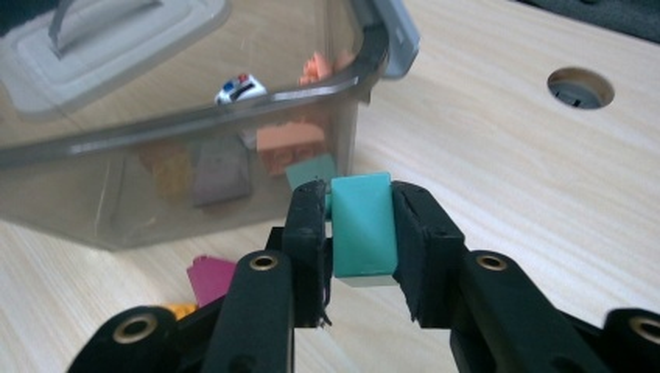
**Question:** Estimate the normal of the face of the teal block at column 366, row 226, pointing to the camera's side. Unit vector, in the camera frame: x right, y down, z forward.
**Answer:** x=-0.07, y=-0.43, z=-0.90

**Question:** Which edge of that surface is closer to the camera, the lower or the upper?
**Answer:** The lower edge.

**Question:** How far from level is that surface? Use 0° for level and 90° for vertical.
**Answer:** 5°.

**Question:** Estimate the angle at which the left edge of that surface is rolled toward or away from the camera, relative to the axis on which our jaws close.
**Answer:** 5° away from the camera.

